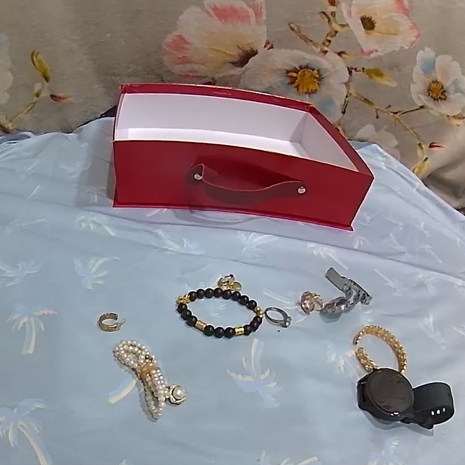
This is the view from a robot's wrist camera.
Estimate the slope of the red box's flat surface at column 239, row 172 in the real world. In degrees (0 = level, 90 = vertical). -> 82 degrees
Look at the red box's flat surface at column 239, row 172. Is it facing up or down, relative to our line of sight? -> down
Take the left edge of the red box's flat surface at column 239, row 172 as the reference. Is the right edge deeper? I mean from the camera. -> yes
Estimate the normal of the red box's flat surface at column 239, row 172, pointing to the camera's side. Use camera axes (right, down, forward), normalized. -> [0.14, 0.64, -0.76]
